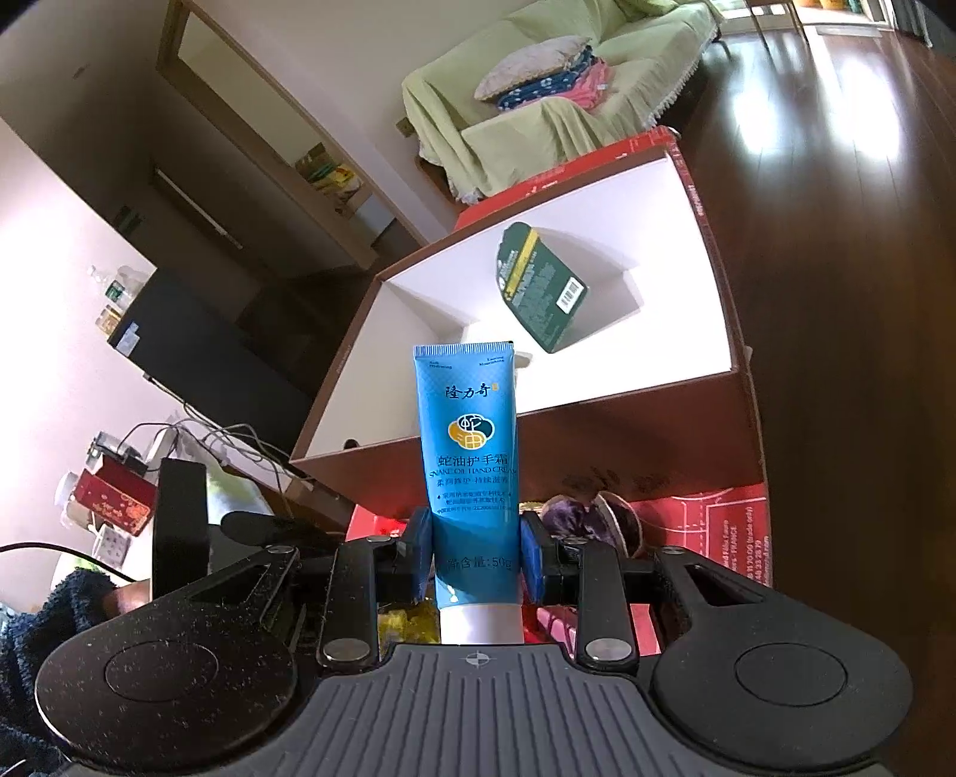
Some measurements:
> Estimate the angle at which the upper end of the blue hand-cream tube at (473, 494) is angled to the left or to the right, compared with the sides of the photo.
To the left by 3 degrees
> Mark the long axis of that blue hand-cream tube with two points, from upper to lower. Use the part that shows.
(464, 342) and (483, 646)
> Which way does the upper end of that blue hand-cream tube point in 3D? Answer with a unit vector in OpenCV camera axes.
x=-0.05, y=-1.00, z=-0.07
